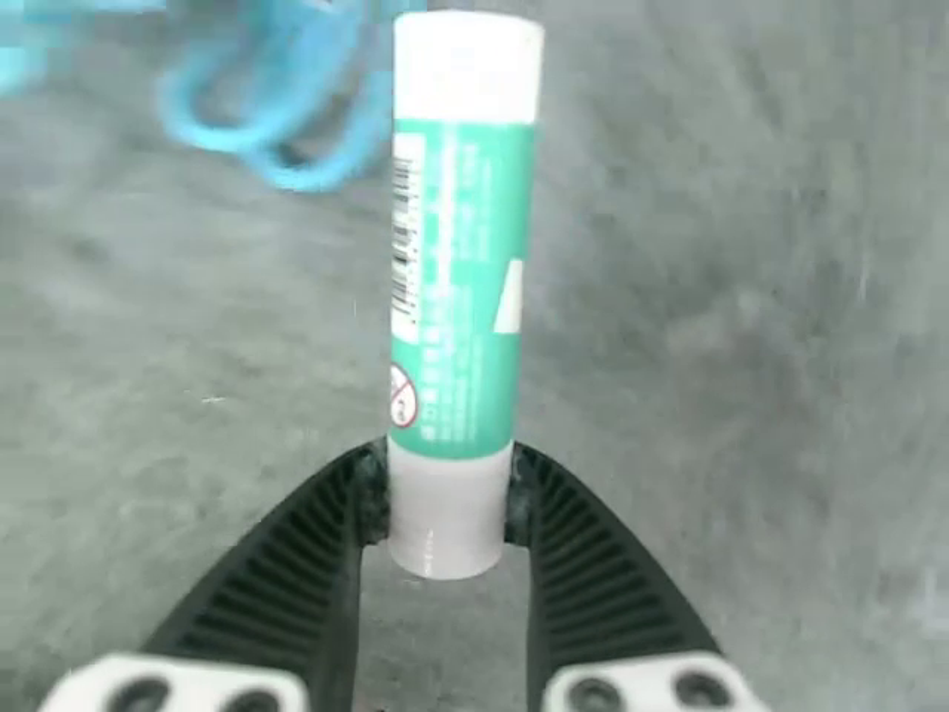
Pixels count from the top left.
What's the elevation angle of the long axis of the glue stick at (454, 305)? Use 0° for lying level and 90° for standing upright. 8 deg
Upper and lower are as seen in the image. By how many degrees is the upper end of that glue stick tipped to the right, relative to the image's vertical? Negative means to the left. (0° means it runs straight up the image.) 3
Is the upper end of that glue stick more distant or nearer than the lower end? Nearer
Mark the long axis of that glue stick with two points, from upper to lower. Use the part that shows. (468, 11) and (441, 579)
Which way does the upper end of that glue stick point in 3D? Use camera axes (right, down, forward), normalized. [0.05, -0.95, -0.32]
